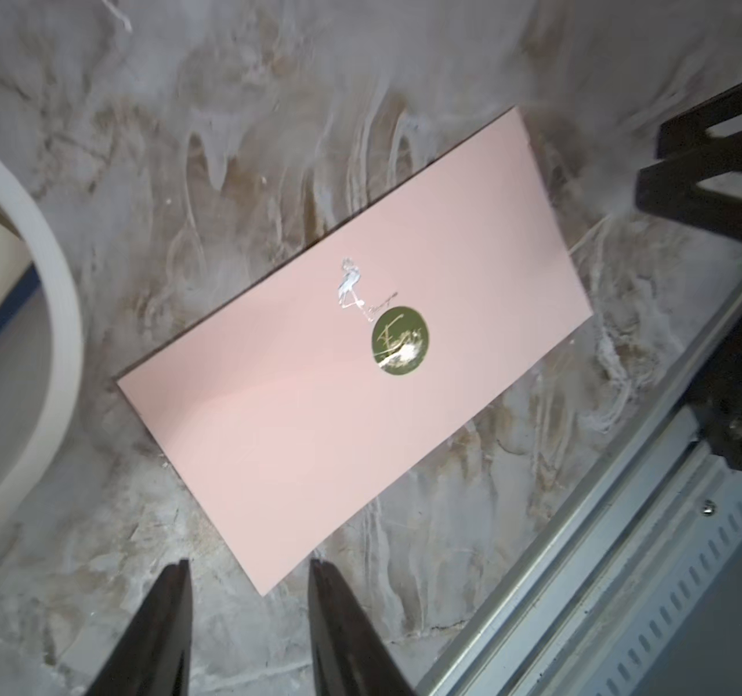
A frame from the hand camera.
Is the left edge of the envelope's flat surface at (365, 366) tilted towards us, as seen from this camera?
yep
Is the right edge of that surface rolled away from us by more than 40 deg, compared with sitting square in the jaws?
nope
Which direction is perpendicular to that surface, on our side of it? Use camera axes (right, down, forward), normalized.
(0.53, 0.06, -0.84)
